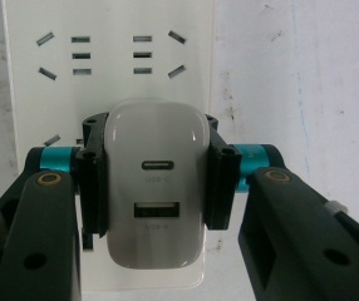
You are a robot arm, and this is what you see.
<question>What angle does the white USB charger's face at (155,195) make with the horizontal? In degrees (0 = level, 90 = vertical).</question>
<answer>2 degrees</answer>
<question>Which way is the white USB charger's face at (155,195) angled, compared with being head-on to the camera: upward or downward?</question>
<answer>downward</answer>
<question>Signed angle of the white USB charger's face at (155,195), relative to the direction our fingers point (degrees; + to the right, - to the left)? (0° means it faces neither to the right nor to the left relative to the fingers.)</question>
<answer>0</answer>
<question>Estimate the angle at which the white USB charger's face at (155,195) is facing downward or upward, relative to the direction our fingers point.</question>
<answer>upward by 8 degrees</answer>
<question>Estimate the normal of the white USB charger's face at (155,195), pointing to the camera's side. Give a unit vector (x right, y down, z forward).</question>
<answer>[0.20, 0.17, -0.97]</answer>
